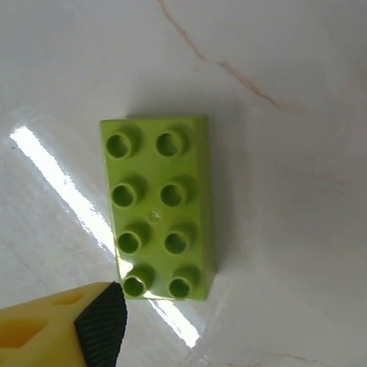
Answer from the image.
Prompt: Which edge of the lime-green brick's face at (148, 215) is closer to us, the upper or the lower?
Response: the upper edge

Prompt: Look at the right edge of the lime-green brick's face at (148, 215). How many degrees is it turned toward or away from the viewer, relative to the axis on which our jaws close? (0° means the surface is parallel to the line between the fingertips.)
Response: toward the viewer by 3°

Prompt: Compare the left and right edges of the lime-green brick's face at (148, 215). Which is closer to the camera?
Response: the right edge

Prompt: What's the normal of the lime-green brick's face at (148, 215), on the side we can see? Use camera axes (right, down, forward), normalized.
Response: x=-0.23, y=0.23, z=-0.95

